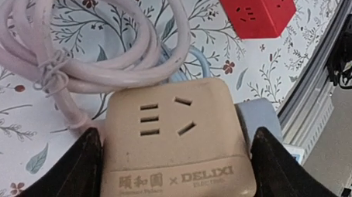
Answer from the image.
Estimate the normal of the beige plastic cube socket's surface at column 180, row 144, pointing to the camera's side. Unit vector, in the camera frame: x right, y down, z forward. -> [-0.11, -0.55, -0.83]
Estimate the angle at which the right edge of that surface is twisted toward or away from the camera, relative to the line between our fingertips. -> Toward the camera by 6 degrees
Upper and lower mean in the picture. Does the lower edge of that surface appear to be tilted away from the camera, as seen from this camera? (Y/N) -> N
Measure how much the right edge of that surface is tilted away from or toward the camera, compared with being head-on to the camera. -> Toward the camera by 6 degrees
